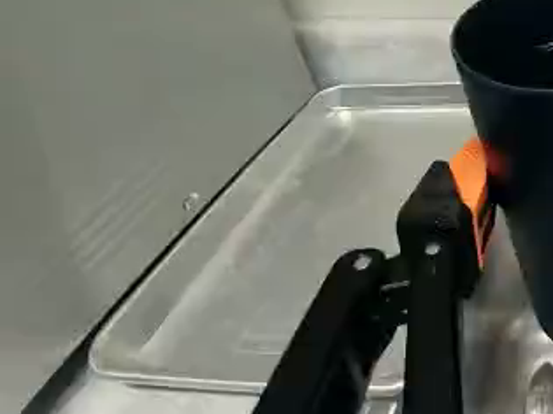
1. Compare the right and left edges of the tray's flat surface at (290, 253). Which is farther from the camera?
Left
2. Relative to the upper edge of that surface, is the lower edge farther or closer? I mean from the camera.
Closer
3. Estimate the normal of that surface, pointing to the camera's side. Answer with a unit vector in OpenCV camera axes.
[-0.38, -0.70, -0.61]
